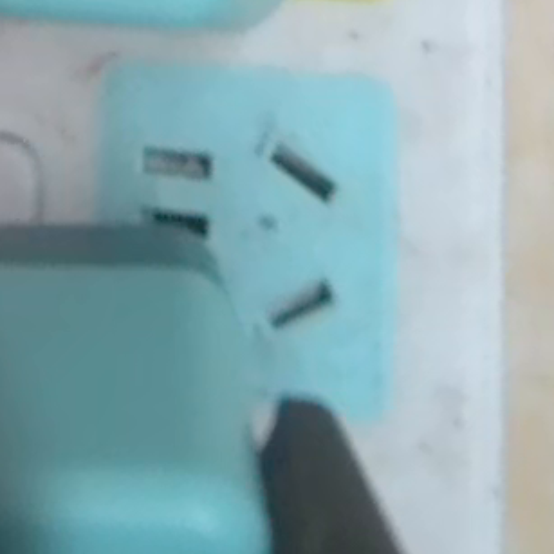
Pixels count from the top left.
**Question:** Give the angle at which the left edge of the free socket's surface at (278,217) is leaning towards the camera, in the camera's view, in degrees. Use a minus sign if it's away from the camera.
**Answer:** -6

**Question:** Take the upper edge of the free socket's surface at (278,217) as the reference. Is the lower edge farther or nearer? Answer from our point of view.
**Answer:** farther

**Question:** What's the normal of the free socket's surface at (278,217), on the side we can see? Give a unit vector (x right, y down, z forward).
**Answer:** [-0.11, 0.22, -0.97]

